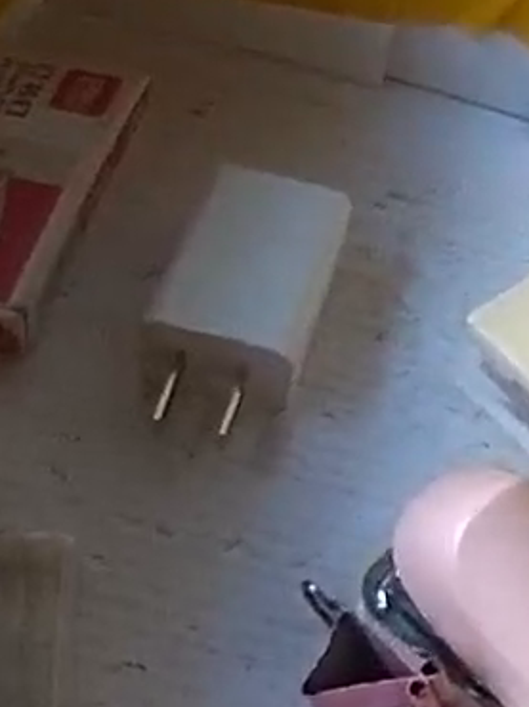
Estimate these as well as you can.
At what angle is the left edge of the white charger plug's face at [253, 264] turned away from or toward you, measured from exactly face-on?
6° toward
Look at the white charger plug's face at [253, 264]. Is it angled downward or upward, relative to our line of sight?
up
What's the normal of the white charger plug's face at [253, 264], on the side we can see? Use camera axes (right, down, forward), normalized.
(0.09, -0.52, -0.85)
